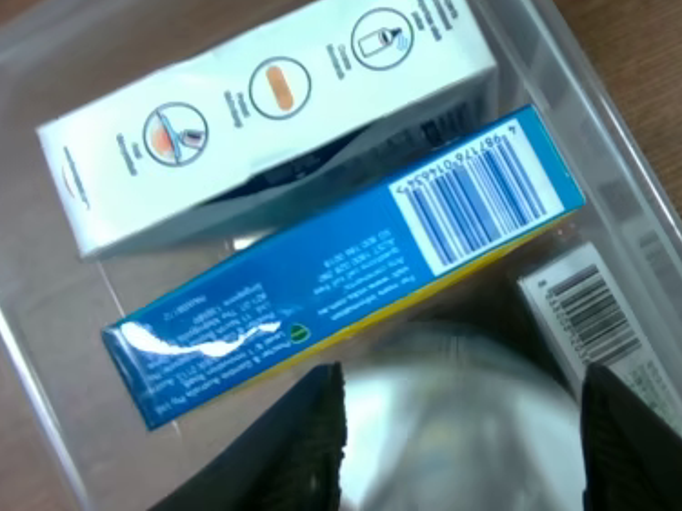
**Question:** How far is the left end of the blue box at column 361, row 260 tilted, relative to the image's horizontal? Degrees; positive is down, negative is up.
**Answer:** 27

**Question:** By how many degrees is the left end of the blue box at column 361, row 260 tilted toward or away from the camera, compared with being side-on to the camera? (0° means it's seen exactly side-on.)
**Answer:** 16 degrees away

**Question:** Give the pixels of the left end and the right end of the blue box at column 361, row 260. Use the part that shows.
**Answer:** column 125, row 382 and column 562, row 156

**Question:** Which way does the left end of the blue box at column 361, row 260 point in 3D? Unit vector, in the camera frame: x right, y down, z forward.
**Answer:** (-0.86, 0.44, 0.26)

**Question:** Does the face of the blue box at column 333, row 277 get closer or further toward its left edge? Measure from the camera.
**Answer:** further

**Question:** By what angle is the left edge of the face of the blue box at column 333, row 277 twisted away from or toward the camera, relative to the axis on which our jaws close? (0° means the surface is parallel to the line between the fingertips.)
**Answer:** 4 degrees away

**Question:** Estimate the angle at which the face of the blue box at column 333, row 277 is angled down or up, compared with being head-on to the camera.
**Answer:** 6 degrees down

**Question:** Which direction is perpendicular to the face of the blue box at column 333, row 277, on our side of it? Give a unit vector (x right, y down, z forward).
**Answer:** (-0.27, 0.06, -0.96)

